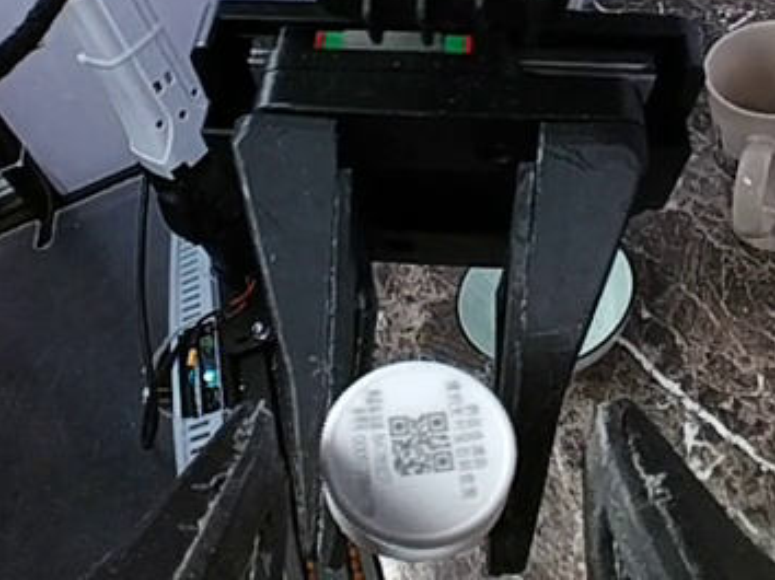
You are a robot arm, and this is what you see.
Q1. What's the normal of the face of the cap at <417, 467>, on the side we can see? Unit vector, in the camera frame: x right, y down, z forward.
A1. (-0.07, -0.30, -0.95)

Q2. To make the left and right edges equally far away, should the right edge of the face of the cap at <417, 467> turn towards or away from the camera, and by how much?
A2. turn it away from the camera by 2°

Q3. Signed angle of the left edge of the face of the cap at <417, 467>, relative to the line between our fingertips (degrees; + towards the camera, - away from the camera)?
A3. 0

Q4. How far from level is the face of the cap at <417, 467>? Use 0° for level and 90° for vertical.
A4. 24°

